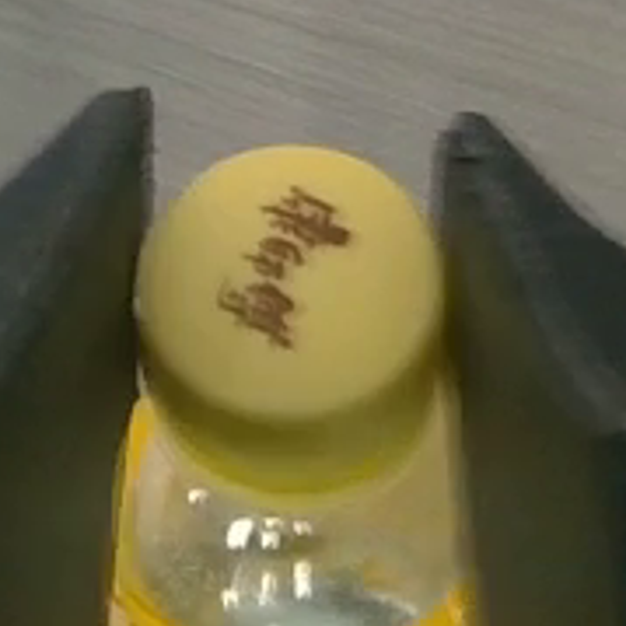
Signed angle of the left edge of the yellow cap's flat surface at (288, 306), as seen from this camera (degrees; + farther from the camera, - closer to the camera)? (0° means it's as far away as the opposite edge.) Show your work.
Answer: Normal (right, down, forward): (0.00, -0.43, -0.90)
Result: 1
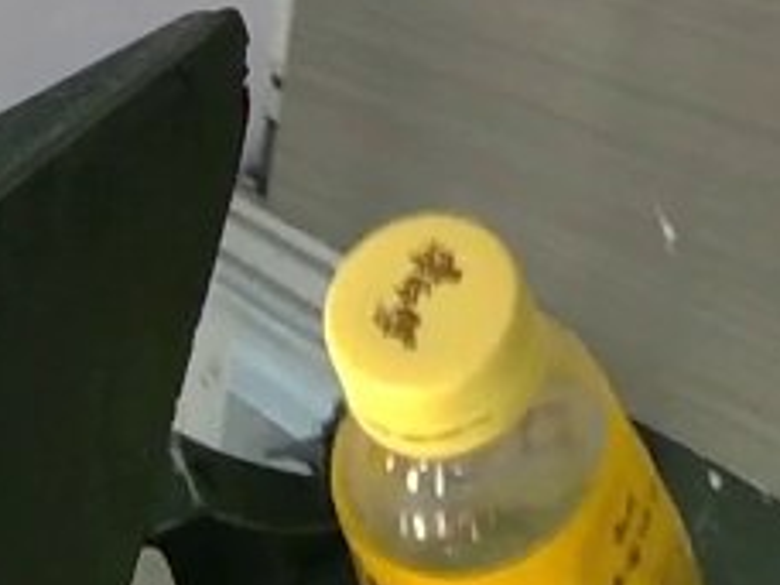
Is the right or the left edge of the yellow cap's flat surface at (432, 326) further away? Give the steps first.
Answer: Normal (right, down, forward): (-0.18, -0.20, -0.96)
Result: the left edge
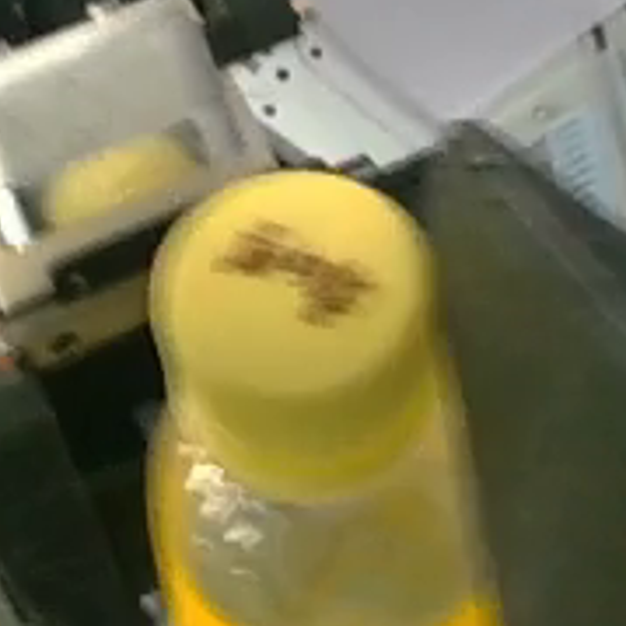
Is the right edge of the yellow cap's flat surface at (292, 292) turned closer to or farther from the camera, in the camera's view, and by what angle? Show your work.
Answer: Normal (right, down, forward): (-0.37, -0.36, -0.86)
Result: closer to the camera by 24°
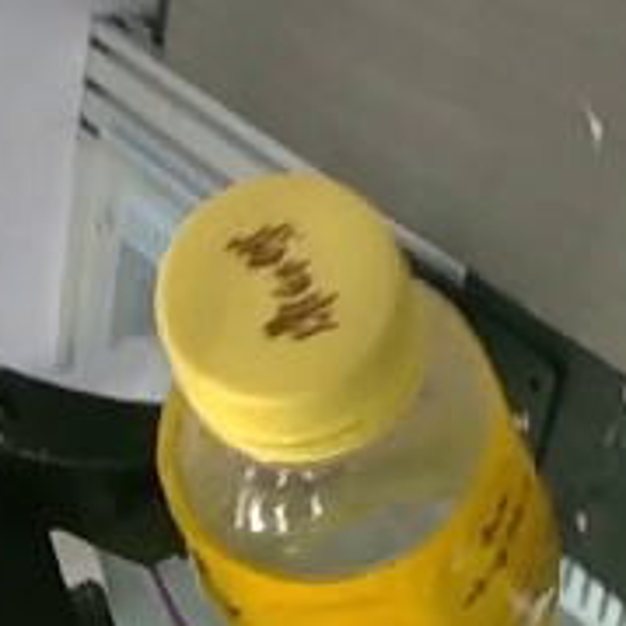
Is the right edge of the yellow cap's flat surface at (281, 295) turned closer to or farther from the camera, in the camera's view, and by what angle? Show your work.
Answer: Normal (right, down, forward): (0.03, -0.03, -1.00)
Result: 0°
